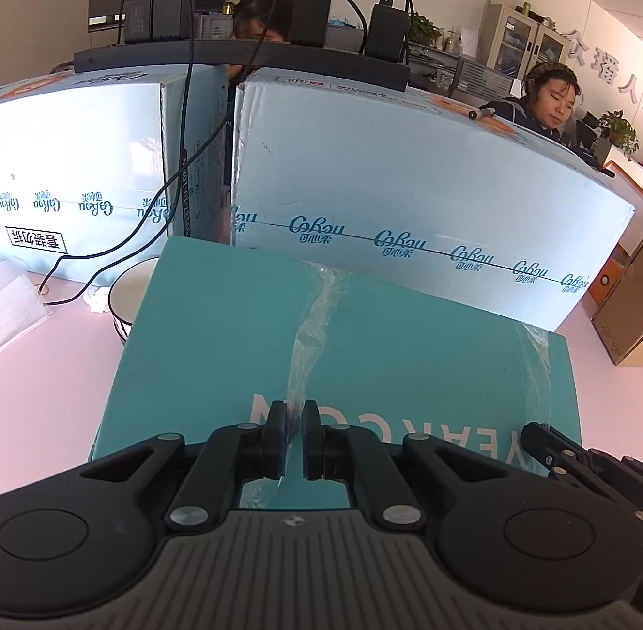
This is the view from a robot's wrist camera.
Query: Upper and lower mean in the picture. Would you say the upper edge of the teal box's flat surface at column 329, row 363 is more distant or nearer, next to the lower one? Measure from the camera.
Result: More distant
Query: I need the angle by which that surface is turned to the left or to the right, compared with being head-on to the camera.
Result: To the right by 17 deg
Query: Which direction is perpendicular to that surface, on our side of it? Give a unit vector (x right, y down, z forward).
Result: [0.25, -0.50, -0.83]
